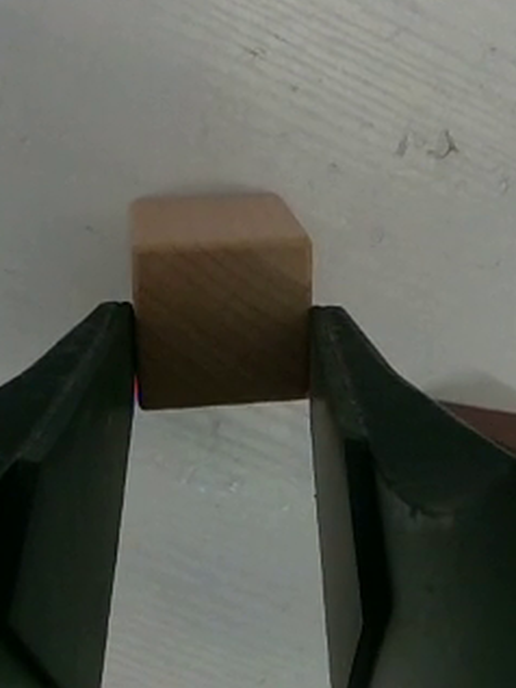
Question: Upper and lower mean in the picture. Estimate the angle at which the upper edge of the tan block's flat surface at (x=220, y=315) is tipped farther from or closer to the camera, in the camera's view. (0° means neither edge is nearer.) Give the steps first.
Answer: Normal (right, down, forward): (0.15, 0.17, -0.97)
Result: 8 deg closer to the camera

